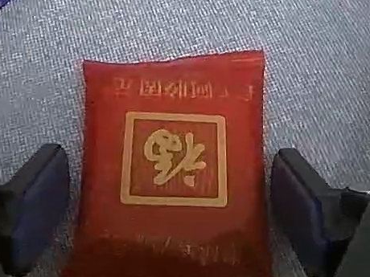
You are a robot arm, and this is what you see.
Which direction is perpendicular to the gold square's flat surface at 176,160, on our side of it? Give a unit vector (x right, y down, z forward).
(0.04, -0.38, -0.93)
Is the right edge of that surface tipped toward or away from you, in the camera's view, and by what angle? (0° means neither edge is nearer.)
Away by 1 deg.
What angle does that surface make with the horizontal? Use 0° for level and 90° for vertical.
4 deg.
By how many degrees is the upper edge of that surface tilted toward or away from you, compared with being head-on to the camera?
Away by 20 deg.
